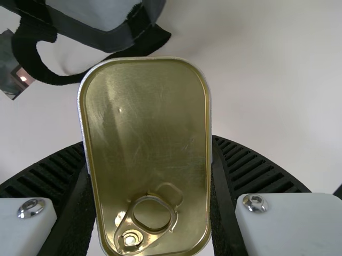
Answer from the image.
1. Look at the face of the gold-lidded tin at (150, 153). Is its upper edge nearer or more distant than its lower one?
Nearer.
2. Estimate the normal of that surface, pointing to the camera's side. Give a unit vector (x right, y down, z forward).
[0.11, 0.11, -0.99]
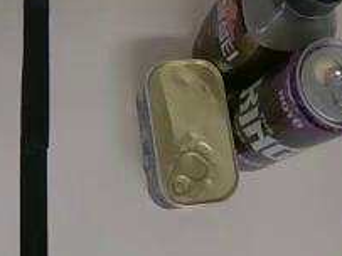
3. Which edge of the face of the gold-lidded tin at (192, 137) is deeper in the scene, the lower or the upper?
Upper.
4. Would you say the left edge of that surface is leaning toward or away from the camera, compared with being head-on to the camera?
Toward.
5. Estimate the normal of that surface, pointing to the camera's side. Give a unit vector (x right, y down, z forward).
[0.19, -0.17, -0.97]
